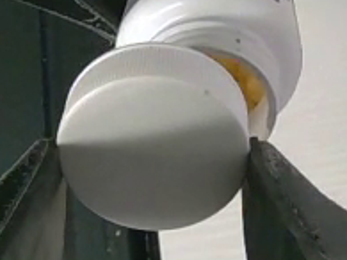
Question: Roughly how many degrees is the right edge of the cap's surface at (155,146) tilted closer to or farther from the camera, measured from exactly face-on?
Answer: 5° closer

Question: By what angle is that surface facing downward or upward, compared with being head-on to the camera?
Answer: 36° down

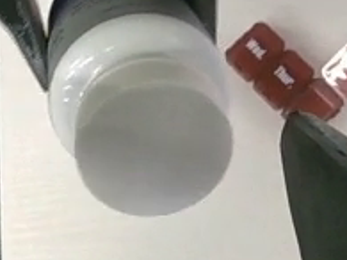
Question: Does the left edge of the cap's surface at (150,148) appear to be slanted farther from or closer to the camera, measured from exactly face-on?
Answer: closer

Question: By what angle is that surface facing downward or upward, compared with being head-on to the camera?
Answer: 30° down

